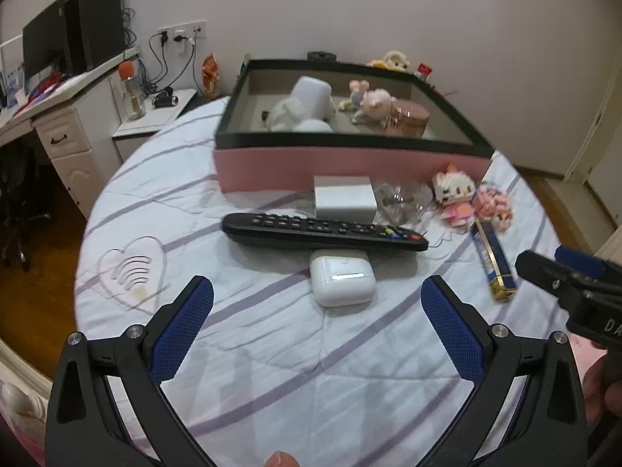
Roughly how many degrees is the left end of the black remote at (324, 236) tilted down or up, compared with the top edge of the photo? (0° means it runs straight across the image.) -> Up by 3 deg
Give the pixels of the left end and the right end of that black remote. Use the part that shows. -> (220, 229) and (429, 239)
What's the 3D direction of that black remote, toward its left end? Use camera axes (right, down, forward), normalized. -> (-1.00, -0.05, -0.06)
